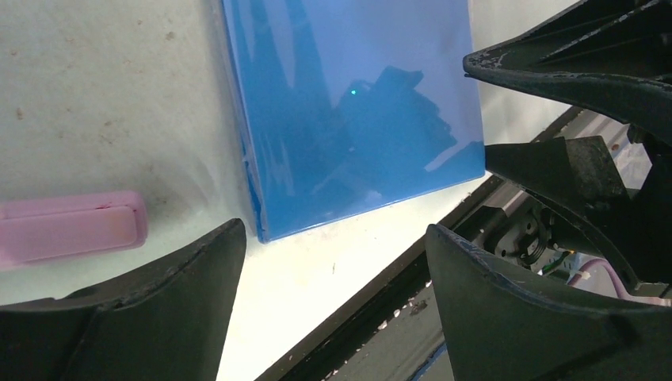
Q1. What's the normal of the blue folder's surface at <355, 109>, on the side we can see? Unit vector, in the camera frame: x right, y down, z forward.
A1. x=0.49, y=0.09, z=-0.87

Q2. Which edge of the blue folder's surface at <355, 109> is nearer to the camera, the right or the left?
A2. left

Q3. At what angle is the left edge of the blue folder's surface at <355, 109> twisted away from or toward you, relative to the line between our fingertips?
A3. 30° toward

